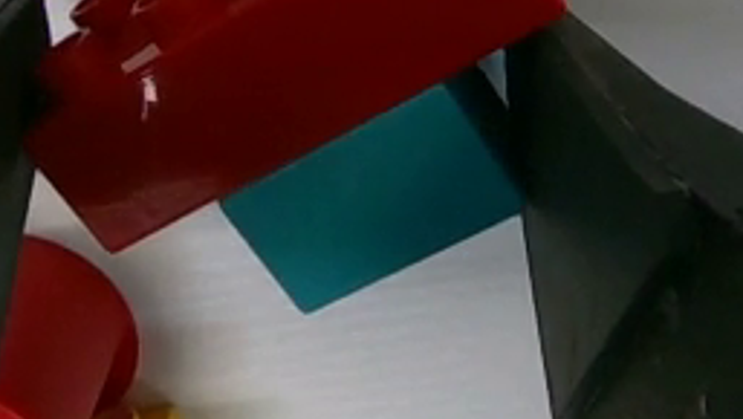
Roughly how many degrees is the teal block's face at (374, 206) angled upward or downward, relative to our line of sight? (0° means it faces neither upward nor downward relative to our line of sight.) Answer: 40 deg down
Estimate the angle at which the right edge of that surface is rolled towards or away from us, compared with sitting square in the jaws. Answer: 3 deg towards
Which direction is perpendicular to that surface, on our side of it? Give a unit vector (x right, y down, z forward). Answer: x=-0.03, y=0.65, z=-0.76
